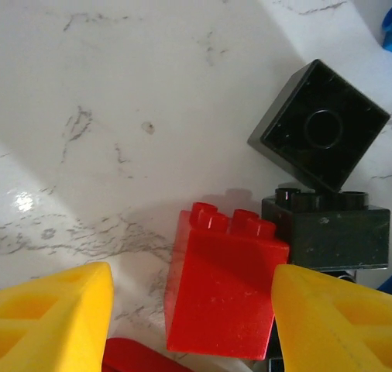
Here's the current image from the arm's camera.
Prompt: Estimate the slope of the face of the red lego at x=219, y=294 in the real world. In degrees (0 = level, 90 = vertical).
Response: 1°

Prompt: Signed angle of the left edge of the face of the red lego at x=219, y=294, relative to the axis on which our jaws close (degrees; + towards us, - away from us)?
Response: 3

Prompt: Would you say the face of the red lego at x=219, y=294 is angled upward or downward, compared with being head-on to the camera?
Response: down

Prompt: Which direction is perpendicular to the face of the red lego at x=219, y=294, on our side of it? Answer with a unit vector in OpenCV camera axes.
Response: (0.06, 0.10, -0.99)

